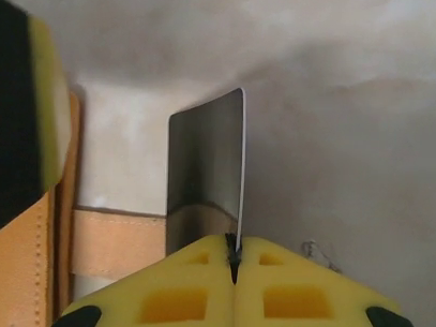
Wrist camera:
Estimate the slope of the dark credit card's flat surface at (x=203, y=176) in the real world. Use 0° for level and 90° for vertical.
28°.
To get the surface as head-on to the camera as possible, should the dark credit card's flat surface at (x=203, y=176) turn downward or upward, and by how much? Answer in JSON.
{"turn": "down", "degrees": 3}
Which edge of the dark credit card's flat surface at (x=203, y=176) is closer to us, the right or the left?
Right.
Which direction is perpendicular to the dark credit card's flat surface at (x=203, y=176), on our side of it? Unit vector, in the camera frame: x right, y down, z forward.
x=-0.83, y=-0.04, z=-0.56
